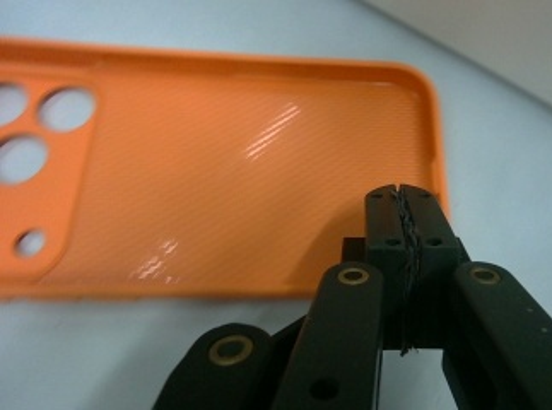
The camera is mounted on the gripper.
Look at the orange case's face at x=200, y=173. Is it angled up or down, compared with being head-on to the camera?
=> Up.
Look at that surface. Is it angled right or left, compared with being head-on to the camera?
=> Left.
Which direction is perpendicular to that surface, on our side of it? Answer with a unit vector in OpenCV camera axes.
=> (-0.13, -0.31, -0.94)
